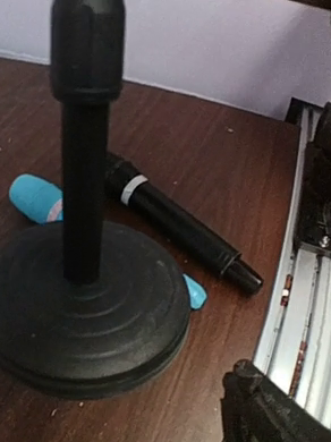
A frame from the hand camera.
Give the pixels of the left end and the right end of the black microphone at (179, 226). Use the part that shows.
(99, 164) and (259, 289)
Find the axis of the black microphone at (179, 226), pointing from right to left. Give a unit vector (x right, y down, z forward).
x=-0.74, y=-0.58, z=0.33
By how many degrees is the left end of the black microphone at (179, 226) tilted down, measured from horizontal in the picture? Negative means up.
-38
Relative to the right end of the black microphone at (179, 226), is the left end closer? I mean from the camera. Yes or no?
No
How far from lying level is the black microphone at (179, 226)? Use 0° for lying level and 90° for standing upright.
4°
